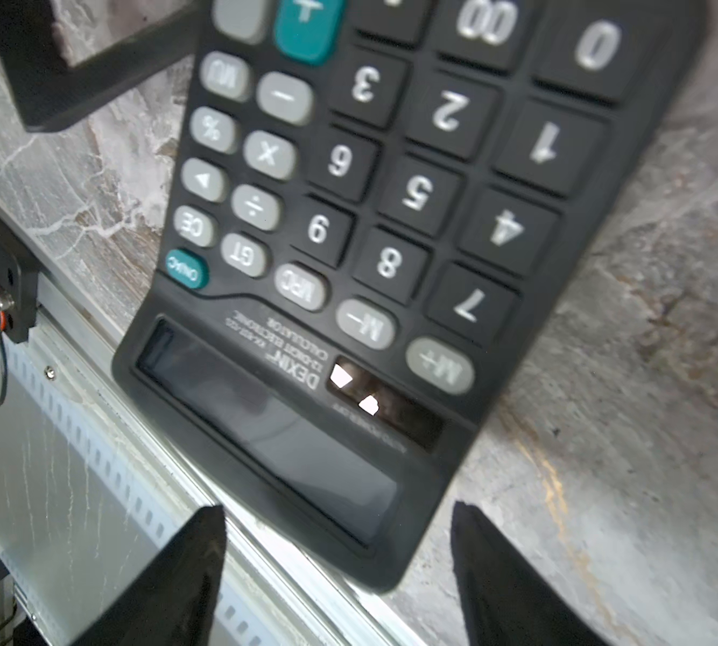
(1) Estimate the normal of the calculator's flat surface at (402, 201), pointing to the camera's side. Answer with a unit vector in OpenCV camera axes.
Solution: (-0.31, 0.22, -0.93)
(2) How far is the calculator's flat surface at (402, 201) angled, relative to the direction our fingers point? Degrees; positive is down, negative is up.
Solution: -14
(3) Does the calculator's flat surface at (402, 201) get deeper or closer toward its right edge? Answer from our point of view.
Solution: Closer.
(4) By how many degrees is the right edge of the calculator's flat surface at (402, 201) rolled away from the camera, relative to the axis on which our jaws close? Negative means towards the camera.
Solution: -20
